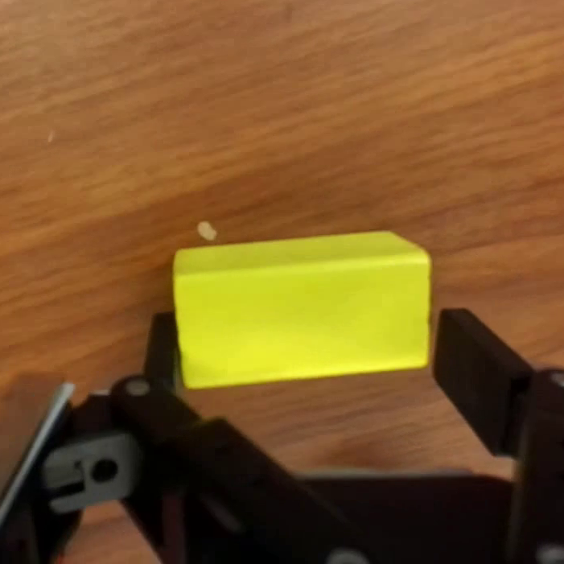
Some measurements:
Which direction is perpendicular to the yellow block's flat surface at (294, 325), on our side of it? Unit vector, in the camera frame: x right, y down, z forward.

[0.13, 0.28, -0.95]

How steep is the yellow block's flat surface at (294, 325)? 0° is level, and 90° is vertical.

2°

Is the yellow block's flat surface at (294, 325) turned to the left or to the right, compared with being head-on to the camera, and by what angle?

9° to the right

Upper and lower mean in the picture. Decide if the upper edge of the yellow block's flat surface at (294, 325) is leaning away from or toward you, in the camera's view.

Toward me

